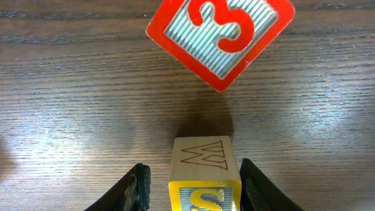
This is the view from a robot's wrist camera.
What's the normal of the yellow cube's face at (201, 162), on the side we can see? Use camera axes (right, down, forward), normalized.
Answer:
[-0.06, -0.86, -0.50]
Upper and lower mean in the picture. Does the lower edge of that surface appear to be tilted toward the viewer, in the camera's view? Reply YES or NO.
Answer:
YES
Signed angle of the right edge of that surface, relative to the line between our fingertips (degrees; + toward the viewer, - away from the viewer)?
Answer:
4
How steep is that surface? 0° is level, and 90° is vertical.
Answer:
85 deg.
